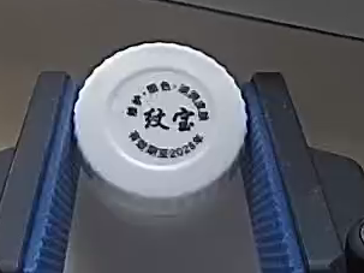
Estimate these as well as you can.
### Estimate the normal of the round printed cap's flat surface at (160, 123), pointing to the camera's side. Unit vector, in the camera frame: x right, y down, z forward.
x=-0.04, y=-0.29, z=-0.96

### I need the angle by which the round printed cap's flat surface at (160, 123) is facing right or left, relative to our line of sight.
4 deg left

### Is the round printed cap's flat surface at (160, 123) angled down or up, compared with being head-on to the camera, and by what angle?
18 deg up

